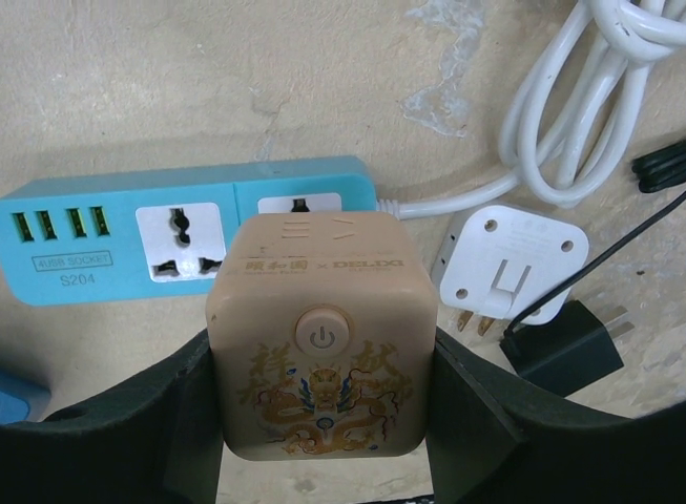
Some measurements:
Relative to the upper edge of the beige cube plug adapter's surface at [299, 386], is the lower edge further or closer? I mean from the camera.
further
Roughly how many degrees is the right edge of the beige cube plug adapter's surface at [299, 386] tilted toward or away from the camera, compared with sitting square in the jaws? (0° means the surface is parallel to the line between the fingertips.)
away by 2°
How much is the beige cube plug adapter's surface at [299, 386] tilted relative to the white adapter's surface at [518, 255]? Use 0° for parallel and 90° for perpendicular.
7°
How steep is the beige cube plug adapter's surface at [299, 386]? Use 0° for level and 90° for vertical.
6°
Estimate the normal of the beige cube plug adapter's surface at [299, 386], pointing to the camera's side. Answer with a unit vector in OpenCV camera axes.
x=0.05, y=0.29, z=-0.96
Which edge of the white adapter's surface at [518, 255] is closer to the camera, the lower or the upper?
upper
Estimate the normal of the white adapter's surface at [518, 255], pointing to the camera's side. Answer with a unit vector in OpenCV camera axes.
x=0.05, y=0.40, z=-0.92
